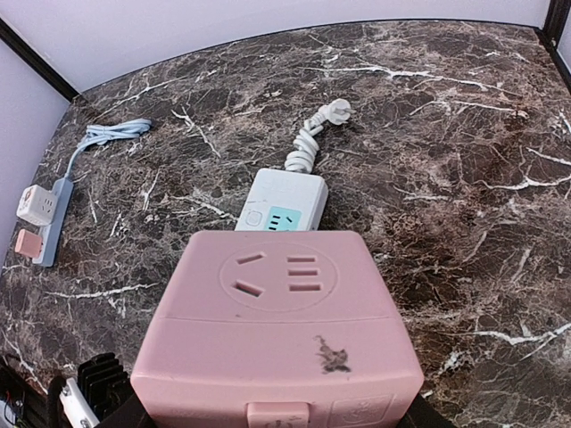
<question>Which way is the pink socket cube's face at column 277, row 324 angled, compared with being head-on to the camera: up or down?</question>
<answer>up</answer>
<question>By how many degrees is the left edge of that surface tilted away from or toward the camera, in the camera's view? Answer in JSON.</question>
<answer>{"direction": "toward", "degrees": 1}</answer>
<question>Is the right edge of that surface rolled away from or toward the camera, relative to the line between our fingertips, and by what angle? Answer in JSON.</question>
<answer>{"direction": "away", "degrees": 2}</answer>
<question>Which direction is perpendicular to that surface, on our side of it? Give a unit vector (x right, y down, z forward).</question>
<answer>x=0.03, y=-0.89, z=-0.46</answer>
